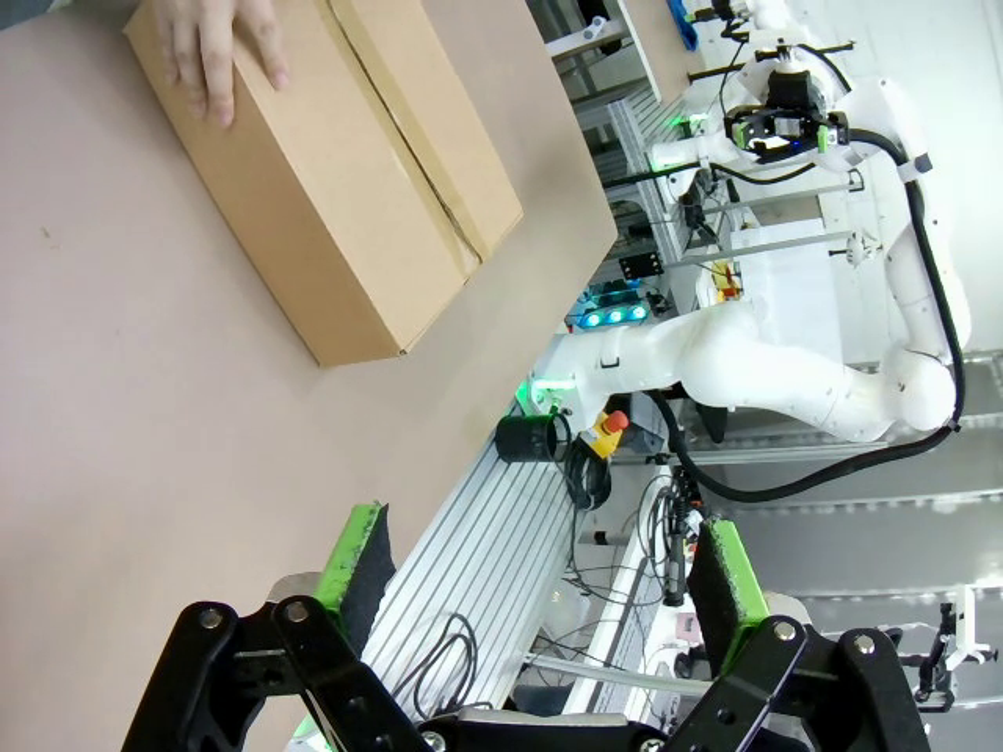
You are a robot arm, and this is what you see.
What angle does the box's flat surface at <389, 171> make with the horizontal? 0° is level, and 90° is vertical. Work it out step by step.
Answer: Normal (right, down, forward): (0.80, -0.08, -0.60)
Up: (0.81, -0.09, -0.58)
Result: 2 deg
